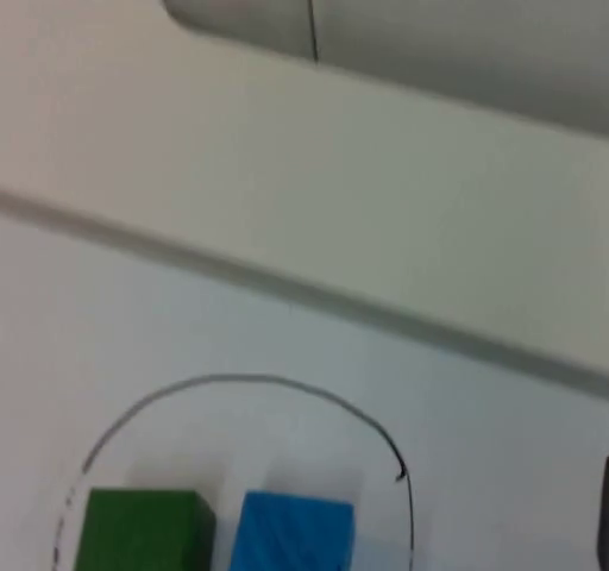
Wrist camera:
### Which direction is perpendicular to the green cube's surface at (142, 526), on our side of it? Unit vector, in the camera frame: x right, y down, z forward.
x=-0.07, y=-0.50, z=-0.87

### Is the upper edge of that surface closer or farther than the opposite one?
farther

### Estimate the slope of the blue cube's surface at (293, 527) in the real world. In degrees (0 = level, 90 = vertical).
1 degree

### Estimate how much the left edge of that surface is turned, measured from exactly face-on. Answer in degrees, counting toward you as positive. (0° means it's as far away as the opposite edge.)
-4

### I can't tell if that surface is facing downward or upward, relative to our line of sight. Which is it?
up

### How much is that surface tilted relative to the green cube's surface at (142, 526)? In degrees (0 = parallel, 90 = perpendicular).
1 degree

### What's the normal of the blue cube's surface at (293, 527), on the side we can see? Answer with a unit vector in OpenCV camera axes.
x=-0.05, y=-0.50, z=-0.86

